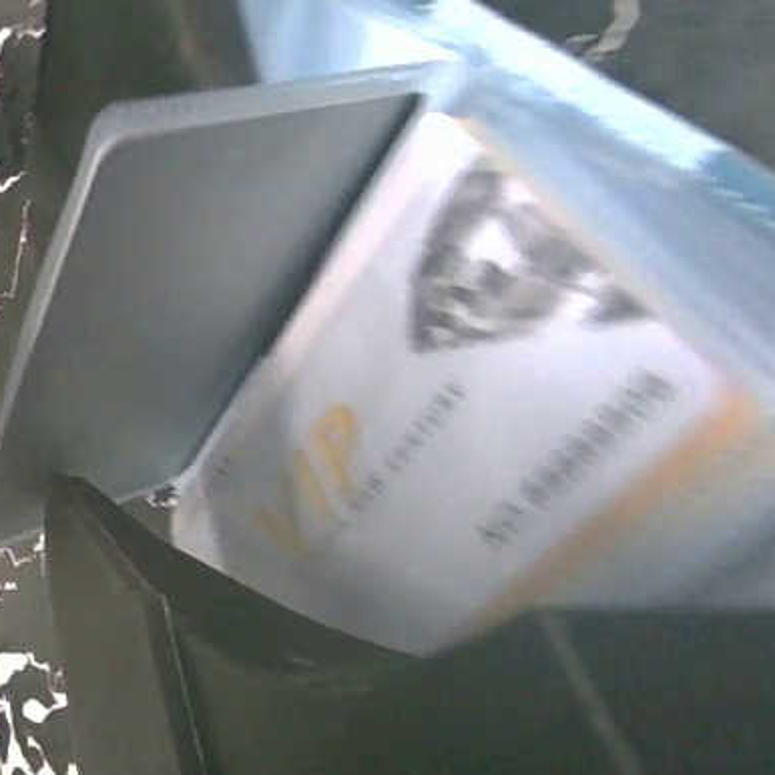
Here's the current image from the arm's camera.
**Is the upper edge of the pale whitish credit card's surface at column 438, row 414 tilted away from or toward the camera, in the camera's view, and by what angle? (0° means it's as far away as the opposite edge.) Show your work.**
Normal (right, down, forward): [-0.74, -0.04, -0.67]
Result: 2° away from the camera

